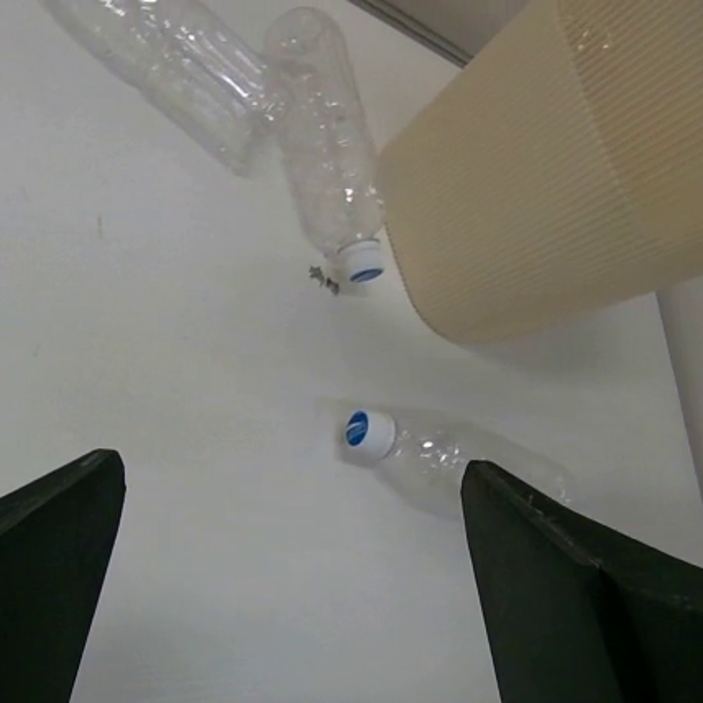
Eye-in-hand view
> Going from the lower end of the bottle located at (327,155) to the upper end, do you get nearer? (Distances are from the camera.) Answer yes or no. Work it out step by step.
Ends: upper (294,9); lower (355,283)
Axis, lower to upper (right, down, forward): [-0.21, -0.94, 0.26]
Result: No.
